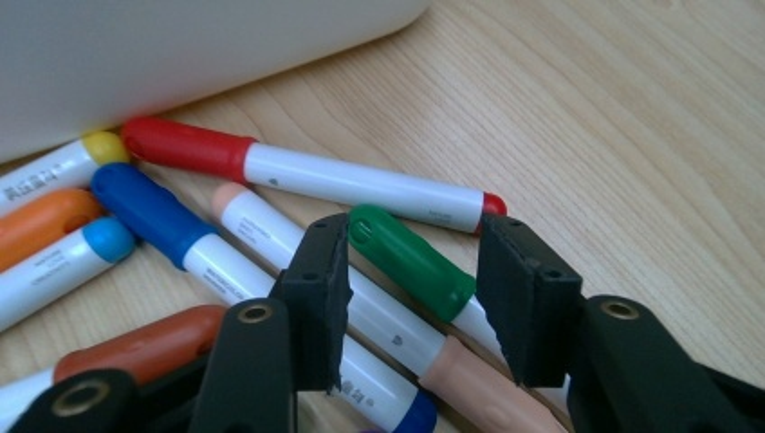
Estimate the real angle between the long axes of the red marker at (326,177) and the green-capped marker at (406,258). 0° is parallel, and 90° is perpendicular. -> 31°
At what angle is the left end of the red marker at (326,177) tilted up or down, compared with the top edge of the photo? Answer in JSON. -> {"direction": "up", "degrees": 12}
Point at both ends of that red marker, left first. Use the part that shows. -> (121,133) and (505,216)
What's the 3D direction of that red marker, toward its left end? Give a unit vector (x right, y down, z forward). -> [-0.98, -0.22, 0.03]
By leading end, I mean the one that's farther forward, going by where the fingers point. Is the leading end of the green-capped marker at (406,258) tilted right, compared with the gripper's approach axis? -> no
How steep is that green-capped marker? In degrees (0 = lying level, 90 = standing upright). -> 2°
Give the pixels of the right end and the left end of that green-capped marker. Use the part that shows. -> (461,308) and (352,210)
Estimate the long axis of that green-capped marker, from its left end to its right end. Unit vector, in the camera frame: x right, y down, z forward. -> [0.73, 0.64, -0.23]
